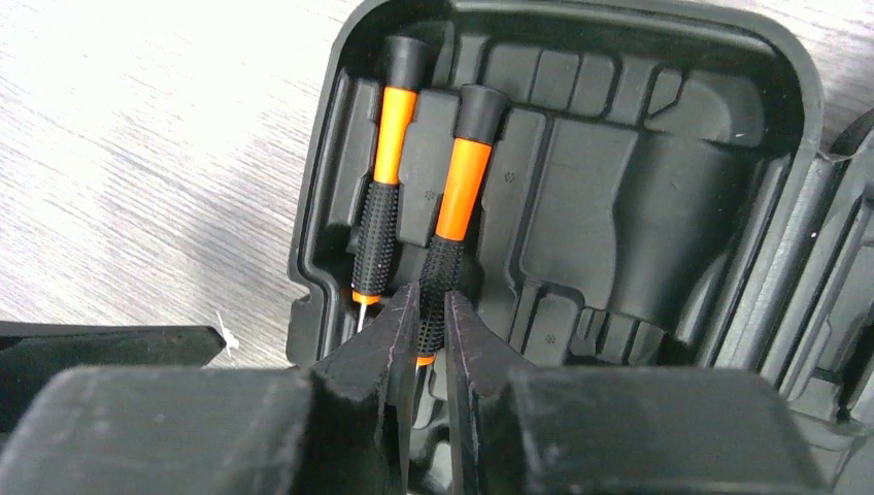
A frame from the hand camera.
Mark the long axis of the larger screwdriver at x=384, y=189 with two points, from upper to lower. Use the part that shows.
x=409, y=37 and x=361, y=332
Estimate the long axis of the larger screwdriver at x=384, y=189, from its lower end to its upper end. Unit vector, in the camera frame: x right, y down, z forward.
(0.19, -0.95, -0.24)
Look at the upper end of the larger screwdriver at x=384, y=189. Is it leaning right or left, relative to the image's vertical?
right
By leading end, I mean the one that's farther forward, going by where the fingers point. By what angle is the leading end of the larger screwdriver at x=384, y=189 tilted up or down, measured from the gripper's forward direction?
54 degrees up
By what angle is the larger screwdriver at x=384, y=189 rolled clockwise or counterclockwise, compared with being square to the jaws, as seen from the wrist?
13 degrees clockwise
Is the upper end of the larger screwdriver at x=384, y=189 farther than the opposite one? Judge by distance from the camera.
no
